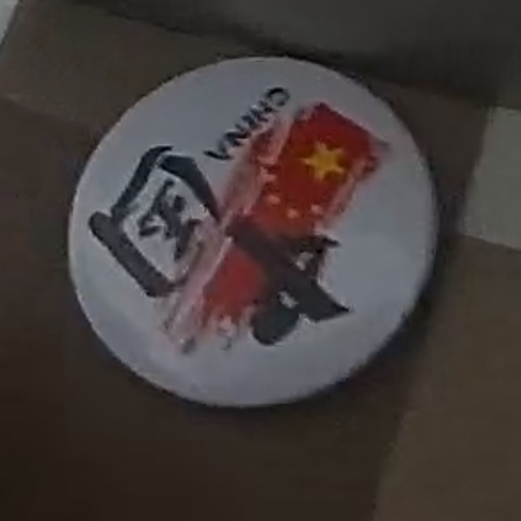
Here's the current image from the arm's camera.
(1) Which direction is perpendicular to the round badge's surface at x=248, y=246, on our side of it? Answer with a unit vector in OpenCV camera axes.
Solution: x=-0.19, y=-0.28, z=-0.94
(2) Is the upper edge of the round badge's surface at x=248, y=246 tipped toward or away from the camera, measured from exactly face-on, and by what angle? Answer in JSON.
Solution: {"direction": "away", "degrees": 17}
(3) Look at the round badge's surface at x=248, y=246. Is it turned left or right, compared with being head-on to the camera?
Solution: left
